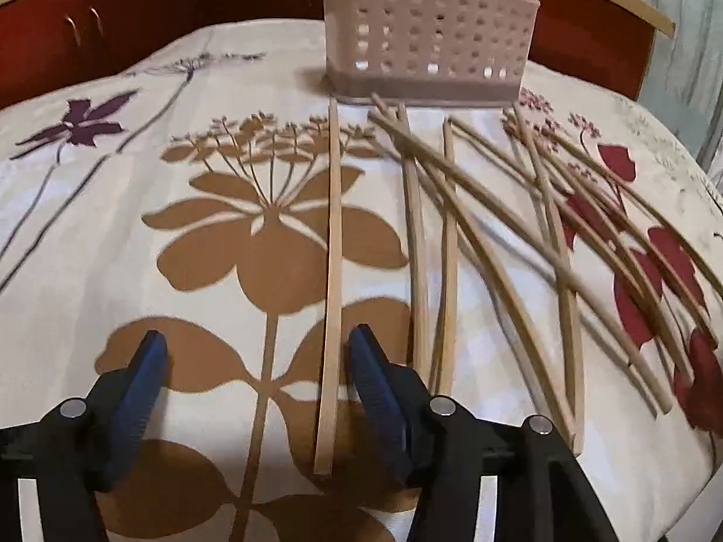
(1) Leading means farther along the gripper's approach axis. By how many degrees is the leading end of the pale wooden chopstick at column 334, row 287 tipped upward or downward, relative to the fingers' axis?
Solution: Upward by 34°
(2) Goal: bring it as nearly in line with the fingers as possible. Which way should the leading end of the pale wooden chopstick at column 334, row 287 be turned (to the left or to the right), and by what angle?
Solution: Turn it to the left by 11°
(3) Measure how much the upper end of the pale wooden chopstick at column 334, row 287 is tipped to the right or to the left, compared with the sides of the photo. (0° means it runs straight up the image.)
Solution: To the right by 2°
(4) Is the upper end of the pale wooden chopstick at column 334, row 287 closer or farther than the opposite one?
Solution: Farther
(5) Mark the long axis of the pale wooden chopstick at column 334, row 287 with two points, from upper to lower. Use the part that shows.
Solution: column 332, row 97 and column 321, row 475
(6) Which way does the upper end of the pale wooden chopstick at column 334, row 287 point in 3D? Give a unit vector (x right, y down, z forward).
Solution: x=-0.03, y=-0.80, z=0.60
